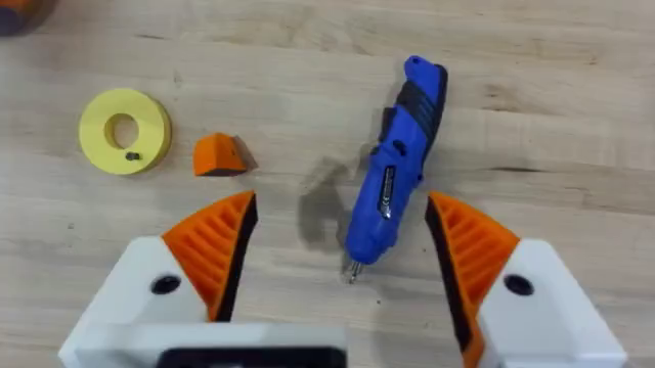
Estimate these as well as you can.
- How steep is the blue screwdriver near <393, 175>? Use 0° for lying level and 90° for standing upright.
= 3°
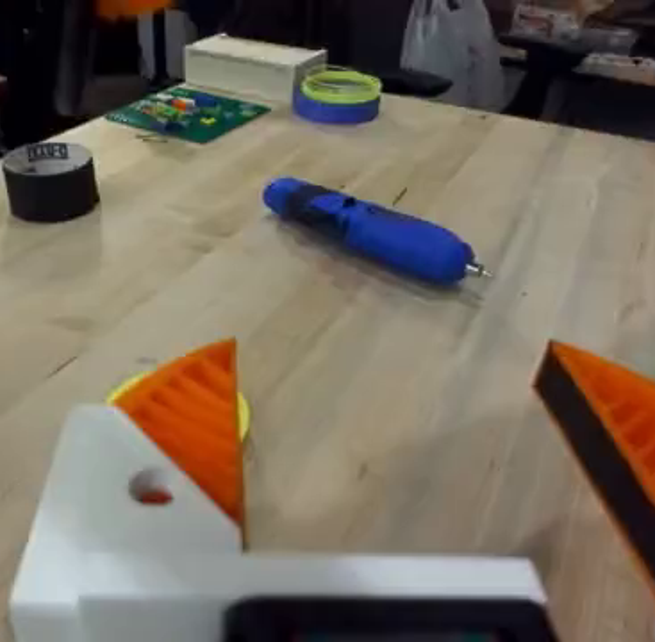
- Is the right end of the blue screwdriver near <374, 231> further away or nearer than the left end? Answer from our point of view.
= nearer
